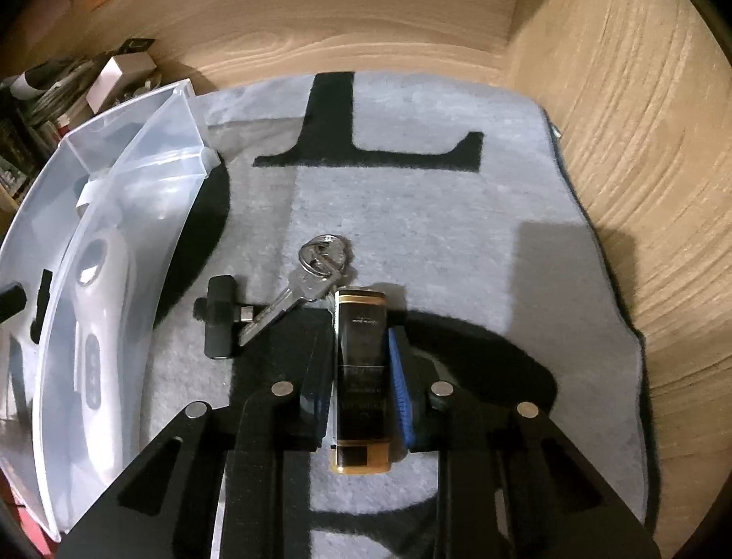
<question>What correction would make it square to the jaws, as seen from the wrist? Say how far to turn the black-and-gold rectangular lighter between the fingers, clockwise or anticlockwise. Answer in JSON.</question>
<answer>{"turn": "none", "degrees": 0}</answer>
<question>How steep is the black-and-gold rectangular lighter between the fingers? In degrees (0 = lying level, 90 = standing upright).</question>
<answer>4°</answer>
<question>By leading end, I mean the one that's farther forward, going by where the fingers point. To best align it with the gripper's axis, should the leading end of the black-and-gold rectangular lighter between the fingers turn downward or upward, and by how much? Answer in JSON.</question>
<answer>{"turn": "down", "degrees": 51}</answer>
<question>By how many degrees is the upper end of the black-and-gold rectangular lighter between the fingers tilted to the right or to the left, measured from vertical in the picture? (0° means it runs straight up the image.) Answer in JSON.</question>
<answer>{"direction": "none", "degrees": 0}</answer>
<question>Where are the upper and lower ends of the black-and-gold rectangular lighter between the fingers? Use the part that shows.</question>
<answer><361, 287> and <360, 474></answer>
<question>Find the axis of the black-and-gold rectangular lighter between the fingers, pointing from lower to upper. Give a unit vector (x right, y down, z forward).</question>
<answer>[0.00, -0.93, 0.37]</answer>
